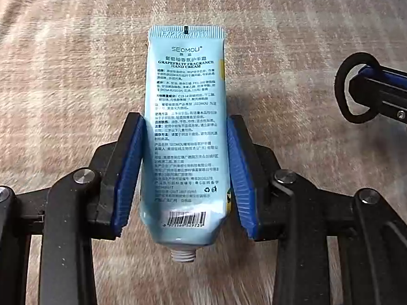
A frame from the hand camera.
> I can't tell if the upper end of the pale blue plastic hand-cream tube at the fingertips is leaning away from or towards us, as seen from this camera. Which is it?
Away from us
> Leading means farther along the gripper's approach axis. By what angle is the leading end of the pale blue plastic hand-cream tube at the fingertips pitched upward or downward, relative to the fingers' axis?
44 deg upward
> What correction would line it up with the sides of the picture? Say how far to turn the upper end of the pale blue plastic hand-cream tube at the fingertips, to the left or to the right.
0 deg
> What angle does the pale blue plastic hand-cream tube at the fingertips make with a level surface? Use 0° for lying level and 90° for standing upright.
1 deg
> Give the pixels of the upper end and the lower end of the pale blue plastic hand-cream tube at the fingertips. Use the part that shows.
(185, 24) and (184, 261)
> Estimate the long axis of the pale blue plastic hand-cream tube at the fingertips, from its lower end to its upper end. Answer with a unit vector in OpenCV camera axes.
x=-0.02, y=-0.98, z=0.18
